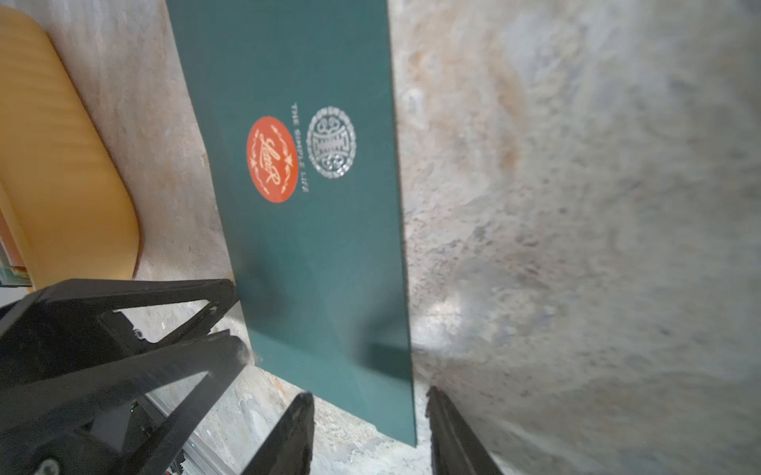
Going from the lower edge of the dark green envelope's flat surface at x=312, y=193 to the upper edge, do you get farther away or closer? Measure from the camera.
Closer.
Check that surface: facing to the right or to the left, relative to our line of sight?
Left.
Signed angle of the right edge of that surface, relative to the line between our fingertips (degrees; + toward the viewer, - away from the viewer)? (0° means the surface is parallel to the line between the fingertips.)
33
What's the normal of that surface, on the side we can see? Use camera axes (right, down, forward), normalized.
(-0.52, 0.24, -0.82)
